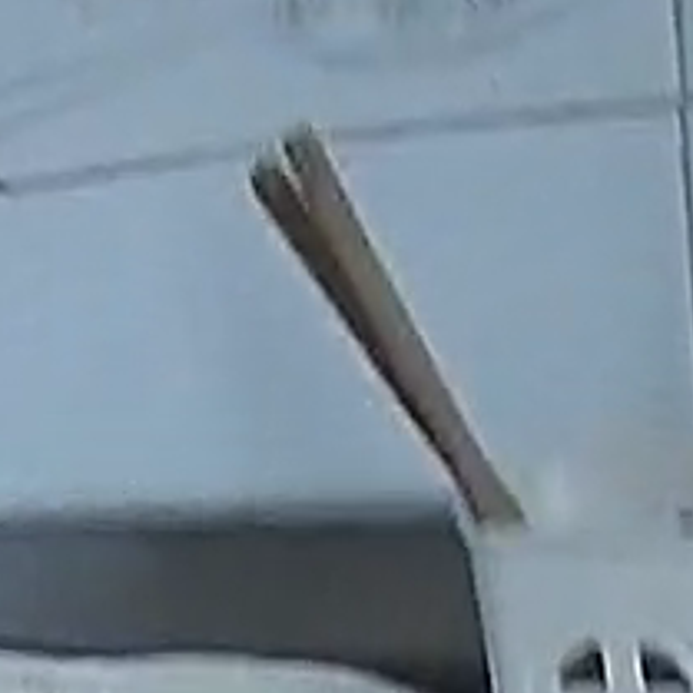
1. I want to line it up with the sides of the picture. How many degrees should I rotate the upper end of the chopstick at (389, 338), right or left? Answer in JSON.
{"turn": "right", "degrees": 32}
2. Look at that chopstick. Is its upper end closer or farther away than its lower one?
Closer
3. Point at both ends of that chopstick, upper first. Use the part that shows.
(272, 145) and (509, 531)
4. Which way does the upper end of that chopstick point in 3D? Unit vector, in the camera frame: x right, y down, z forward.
(-0.53, -0.84, -0.15)
